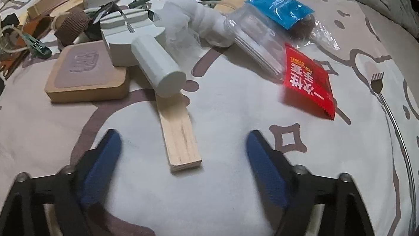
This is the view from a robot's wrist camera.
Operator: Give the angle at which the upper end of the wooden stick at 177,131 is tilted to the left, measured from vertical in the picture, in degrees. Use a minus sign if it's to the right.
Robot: 15
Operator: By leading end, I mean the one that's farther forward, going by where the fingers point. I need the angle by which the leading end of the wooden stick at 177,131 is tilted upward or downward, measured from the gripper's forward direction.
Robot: 37 deg upward
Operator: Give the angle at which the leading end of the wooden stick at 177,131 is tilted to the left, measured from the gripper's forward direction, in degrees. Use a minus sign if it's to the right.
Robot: 18
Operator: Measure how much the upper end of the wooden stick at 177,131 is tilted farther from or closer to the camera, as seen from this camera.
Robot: 24 deg farther from the camera
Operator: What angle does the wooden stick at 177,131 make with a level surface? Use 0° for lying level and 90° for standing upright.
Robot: 2 deg
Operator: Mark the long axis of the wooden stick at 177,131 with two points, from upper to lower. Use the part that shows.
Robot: 167,92 and 187,169
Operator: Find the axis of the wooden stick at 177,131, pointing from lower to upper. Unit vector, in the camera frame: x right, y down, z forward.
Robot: (-0.32, -0.85, 0.41)
